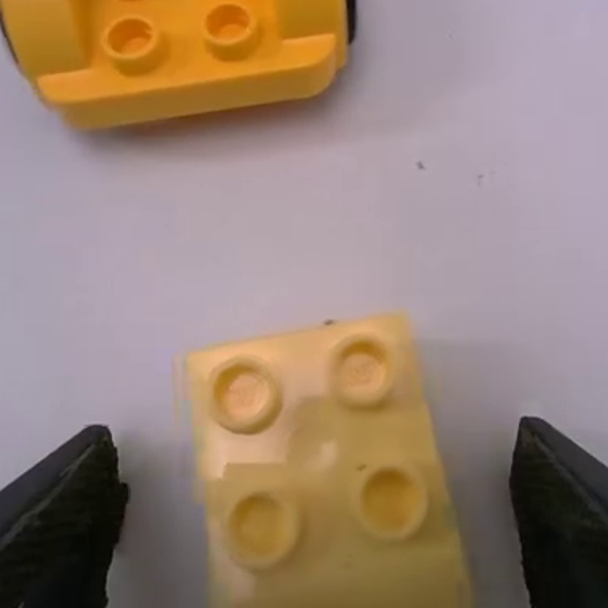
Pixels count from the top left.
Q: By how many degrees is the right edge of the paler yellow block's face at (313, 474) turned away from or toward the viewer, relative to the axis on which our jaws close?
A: Away by 1°
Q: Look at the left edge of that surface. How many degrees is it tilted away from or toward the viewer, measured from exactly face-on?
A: Toward by 1°
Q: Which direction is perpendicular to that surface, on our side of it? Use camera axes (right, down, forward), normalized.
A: (0.00, -0.22, -0.98)
